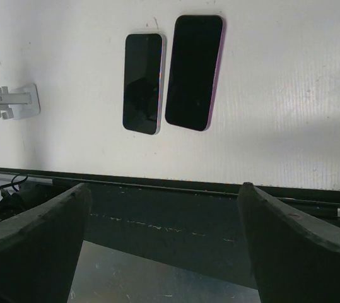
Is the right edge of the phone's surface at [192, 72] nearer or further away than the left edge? Nearer
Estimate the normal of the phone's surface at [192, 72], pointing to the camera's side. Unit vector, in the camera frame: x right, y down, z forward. x=-0.55, y=0.17, z=-0.82
